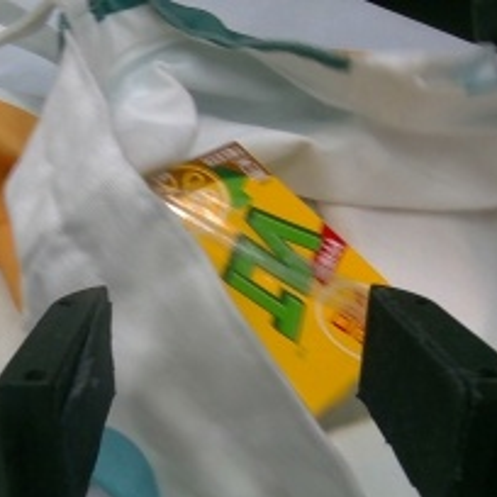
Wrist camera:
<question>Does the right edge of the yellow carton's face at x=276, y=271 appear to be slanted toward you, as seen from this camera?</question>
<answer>No.</answer>
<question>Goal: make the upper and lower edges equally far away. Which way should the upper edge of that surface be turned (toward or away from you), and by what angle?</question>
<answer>Turn it 39° toward me.</answer>
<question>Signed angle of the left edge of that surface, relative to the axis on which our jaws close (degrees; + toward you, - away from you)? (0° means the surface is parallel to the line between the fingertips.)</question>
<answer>12</answer>
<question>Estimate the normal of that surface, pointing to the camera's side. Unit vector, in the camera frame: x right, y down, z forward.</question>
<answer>x=0.29, y=-0.63, z=-0.72</answer>
